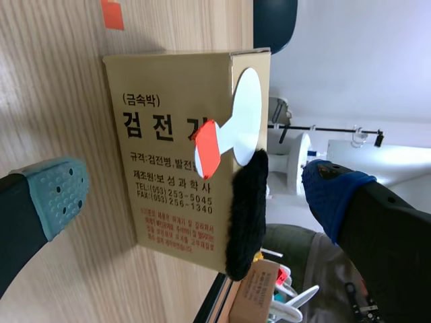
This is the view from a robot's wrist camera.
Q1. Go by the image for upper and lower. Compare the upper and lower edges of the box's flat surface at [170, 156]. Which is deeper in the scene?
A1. The lower edge

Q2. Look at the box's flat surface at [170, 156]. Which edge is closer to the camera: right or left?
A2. The right edge

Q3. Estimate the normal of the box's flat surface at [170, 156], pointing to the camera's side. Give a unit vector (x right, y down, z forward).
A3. (-0.43, 0.37, -0.83)

